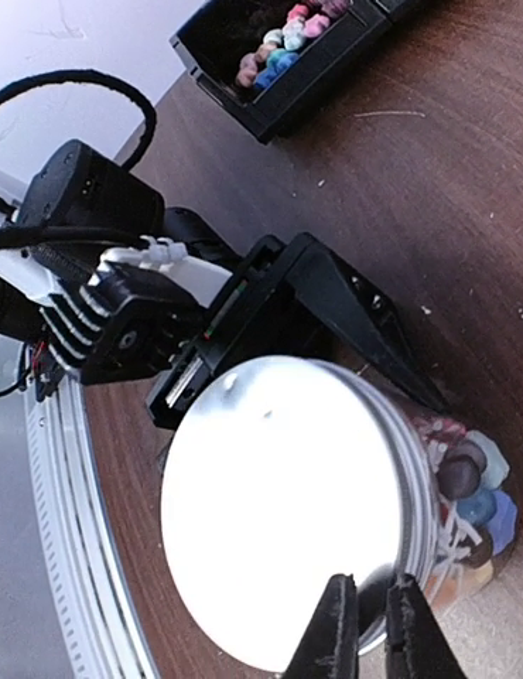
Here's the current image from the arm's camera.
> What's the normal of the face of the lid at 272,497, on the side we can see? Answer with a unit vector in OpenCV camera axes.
[-0.67, -0.28, -0.68]
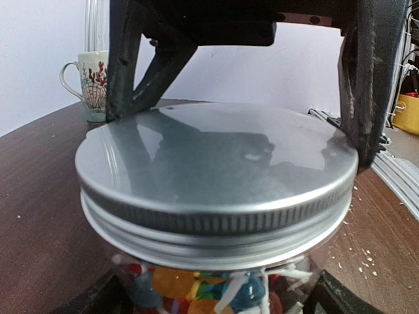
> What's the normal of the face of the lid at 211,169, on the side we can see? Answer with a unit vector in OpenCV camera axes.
[-0.03, -0.91, -0.41]
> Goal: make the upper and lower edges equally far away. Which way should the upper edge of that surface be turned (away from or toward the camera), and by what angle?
Turn it 62° toward the camera.
